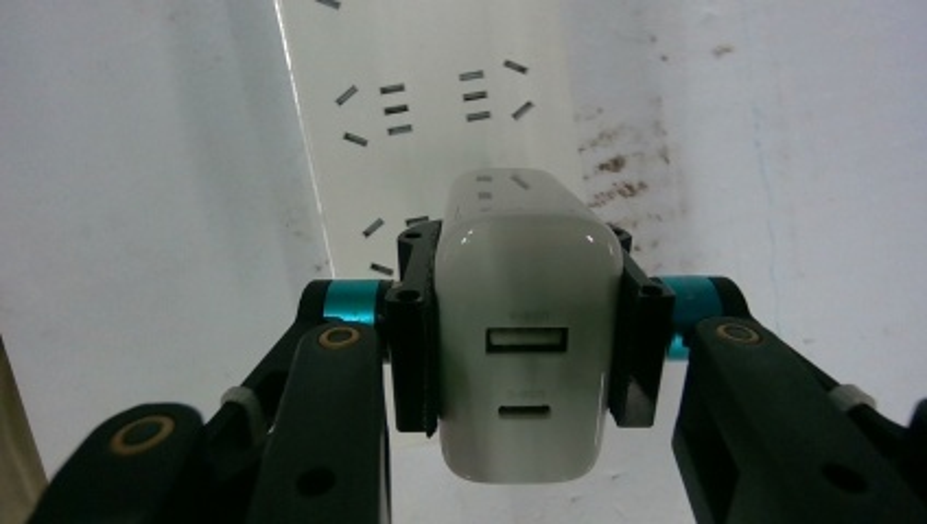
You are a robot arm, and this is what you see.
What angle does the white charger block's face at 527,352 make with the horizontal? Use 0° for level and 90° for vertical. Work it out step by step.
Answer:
Normal (right, down, forward): x=0.01, y=0.31, z=-0.95
Up: x=0.07, y=0.12, z=-0.99
Result: 12°
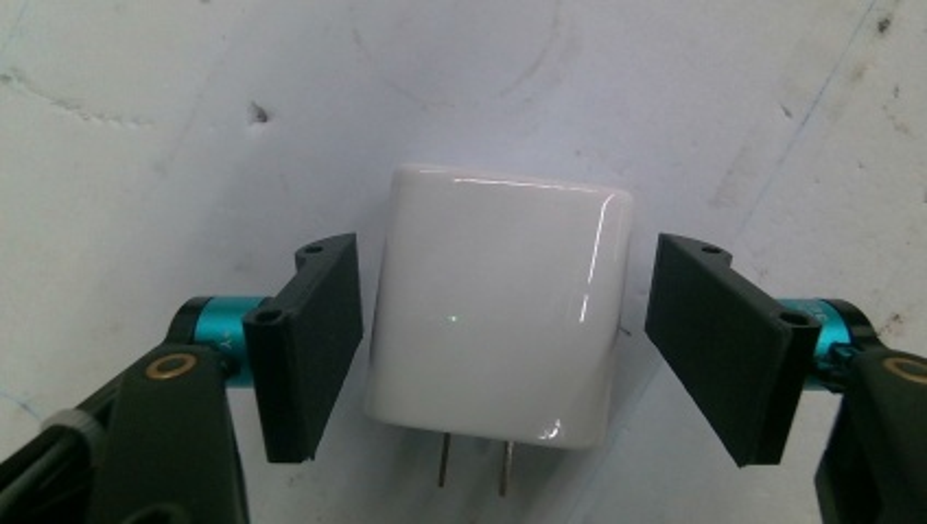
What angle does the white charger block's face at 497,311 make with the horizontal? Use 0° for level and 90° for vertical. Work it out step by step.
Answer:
Normal (right, down, forward): x=-0.02, y=0.00, z=-1.00
Up: x=-0.03, y=-0.01, z=-1.00
Result: 1°
